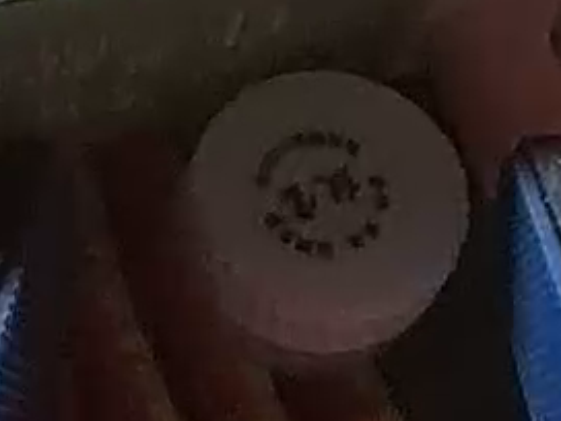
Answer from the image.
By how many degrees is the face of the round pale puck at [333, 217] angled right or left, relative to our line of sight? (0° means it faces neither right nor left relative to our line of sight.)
Right by 14 deg.
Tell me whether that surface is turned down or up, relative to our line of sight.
Up.
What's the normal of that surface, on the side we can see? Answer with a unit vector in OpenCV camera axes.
x=0.19, y=-0.37, z=-0.91
